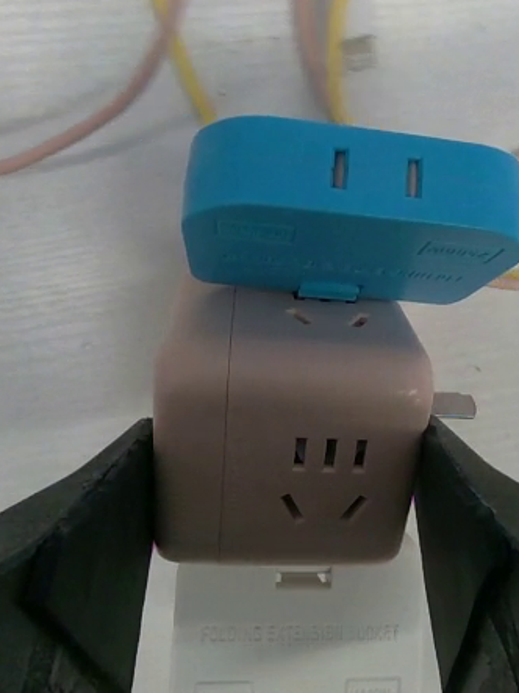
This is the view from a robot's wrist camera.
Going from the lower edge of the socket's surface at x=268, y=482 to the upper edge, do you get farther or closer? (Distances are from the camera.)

Closer.

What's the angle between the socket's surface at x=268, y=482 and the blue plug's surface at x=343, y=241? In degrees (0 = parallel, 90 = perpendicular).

54°.

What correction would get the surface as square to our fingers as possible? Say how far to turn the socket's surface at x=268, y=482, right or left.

Turn it left by 5°.

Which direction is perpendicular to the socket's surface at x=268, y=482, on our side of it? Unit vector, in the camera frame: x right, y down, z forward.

[-0.02, 0.37, -0.93]

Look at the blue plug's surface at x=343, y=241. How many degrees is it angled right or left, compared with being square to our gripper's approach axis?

Left by 4°.

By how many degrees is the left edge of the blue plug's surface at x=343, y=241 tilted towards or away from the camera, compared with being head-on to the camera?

Away by 7°.

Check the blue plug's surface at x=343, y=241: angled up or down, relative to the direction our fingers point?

Down.

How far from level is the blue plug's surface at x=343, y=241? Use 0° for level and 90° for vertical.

52°.

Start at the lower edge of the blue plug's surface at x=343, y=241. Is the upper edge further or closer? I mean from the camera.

Closer.

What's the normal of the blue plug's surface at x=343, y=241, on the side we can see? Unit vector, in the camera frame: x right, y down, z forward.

[-0.09, 0.97, -0.25]

